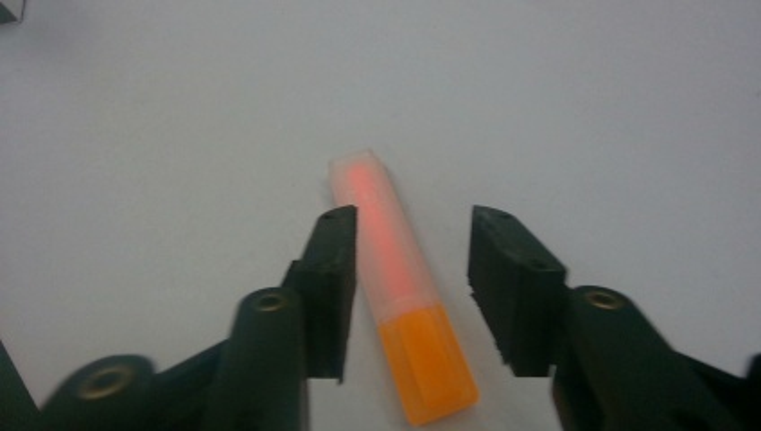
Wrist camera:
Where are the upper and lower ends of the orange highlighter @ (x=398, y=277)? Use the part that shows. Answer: (x=358, y=151) and (x=441, y=417)
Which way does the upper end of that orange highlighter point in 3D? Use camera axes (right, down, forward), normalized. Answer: [-0.26, -0.83, 0.50]
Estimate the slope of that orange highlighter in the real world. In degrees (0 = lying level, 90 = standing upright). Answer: 2 degrees
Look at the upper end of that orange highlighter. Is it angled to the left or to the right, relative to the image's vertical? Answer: left
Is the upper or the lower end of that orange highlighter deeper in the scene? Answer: upper
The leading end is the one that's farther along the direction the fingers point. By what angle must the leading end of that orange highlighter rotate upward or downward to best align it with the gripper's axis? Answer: turn it 41 degrees down
